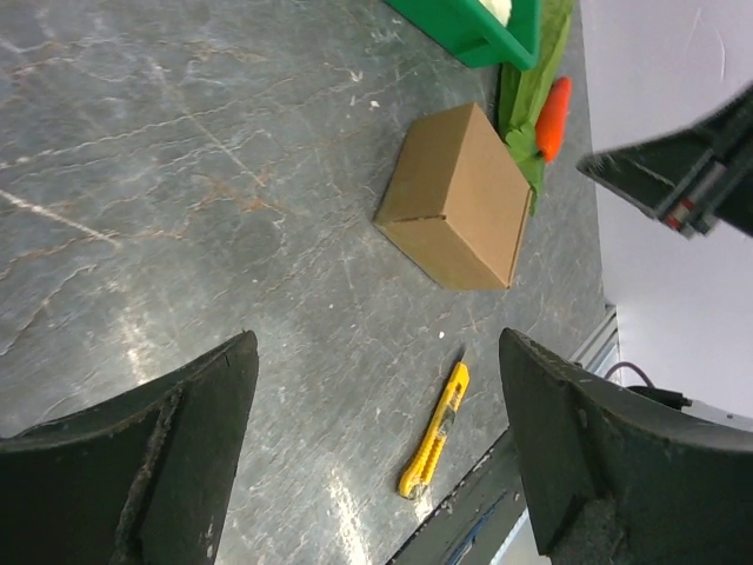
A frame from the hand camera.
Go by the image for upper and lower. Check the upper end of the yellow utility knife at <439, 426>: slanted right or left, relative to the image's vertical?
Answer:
Right
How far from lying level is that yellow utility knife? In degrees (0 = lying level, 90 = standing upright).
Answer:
0 deg
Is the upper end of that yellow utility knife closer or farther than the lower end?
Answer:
Farther
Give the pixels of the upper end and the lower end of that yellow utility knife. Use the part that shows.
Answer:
<468, 357> and <408, 499>
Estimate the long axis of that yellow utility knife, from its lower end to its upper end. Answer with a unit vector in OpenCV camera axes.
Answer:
(0.44, -0.77, 0.46)
